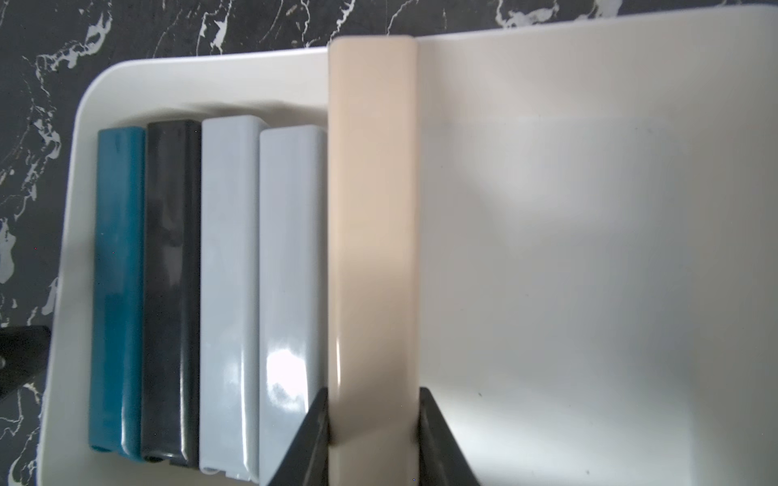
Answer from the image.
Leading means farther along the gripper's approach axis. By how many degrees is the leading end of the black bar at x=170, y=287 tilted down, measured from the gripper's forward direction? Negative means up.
-60
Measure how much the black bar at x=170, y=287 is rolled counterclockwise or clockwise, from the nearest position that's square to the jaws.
Counterclockwise by 4°.
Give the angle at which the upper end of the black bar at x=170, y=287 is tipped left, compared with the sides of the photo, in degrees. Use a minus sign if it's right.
0
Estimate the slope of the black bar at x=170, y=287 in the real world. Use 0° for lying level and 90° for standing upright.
1°.
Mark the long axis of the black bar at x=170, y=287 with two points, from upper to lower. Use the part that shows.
x=171, y=115 and x=171, y=477
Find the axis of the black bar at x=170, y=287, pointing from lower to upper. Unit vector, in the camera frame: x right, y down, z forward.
x=-0.05, y=-1.00, z=0.07
